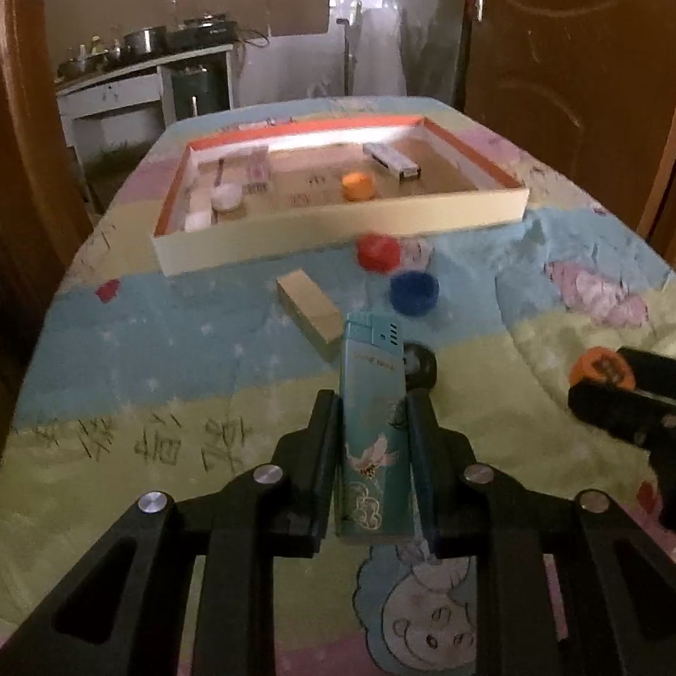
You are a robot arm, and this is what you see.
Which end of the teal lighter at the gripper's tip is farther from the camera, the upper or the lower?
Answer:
Upper.
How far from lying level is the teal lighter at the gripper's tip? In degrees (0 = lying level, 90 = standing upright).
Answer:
10°.
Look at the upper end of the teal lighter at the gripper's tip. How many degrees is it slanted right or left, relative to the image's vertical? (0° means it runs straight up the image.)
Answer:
0°.
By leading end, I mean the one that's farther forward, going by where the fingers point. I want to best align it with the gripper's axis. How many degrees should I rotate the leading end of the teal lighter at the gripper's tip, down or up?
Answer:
Turn it 38° down.
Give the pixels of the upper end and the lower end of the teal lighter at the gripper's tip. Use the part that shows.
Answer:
(374, 313) and (374, 543)
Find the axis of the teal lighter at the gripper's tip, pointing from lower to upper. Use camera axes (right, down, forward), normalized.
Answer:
[0.05, -0.85, 0.52]
